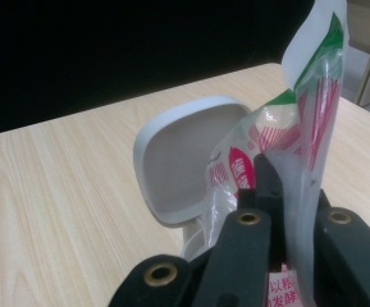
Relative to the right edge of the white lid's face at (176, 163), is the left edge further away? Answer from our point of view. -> No.
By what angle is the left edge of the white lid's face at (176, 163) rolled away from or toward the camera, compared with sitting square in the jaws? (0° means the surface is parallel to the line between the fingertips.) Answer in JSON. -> {"direction": "toward", "degrees": 42}
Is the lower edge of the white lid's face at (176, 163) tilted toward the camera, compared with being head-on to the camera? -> No.
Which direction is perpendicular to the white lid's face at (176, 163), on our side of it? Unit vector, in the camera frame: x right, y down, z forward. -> [0.52, 0.49, -0.70]
